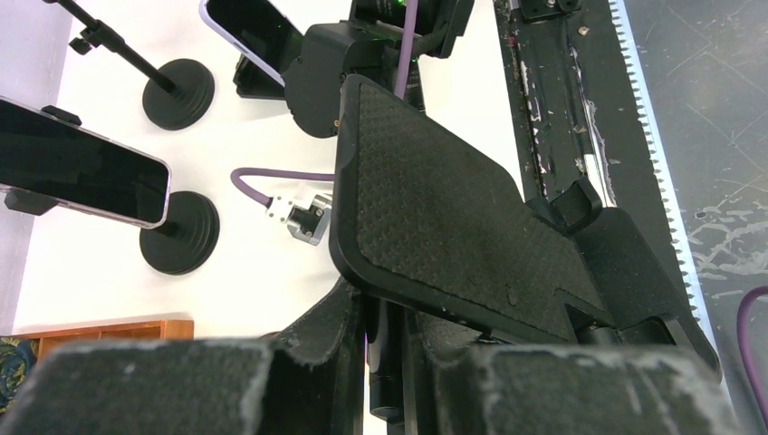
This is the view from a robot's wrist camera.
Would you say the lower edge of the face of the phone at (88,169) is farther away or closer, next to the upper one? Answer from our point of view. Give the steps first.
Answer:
Normal (right, down, forward): (0.83, -0.27, -0.48)
Result: closer
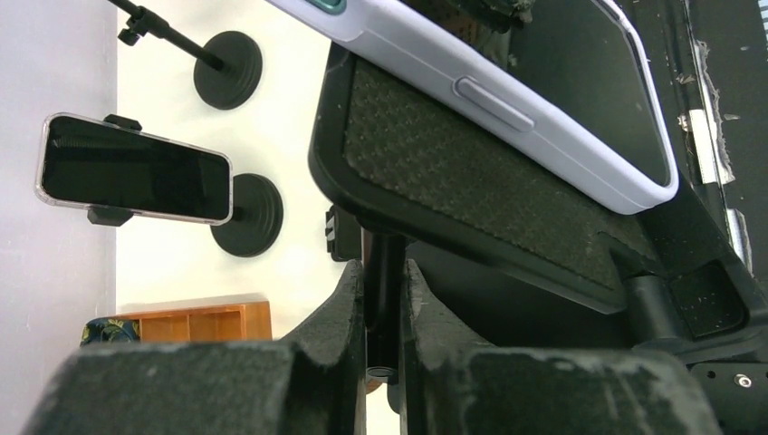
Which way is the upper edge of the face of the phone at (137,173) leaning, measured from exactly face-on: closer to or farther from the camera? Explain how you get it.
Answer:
Normal (right, down, forward): (0.75, -0.23, -0.62)
Result: farther from the camera
